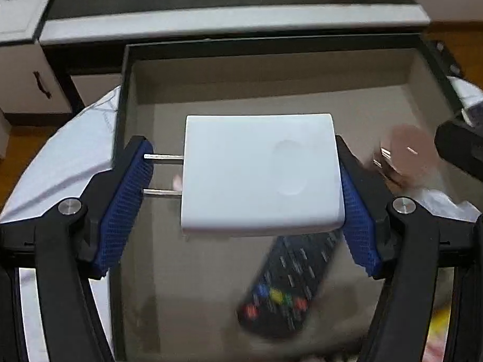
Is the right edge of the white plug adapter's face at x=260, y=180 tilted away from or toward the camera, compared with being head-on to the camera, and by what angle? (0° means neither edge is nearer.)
away by 3 deg
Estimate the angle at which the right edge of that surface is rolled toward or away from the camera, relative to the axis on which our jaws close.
toward by 2 deg
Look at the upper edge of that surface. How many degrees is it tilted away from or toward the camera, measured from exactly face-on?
away by 18 deg
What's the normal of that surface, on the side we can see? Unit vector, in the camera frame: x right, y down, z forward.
x=0.01, y=-0.30, z=-0.95
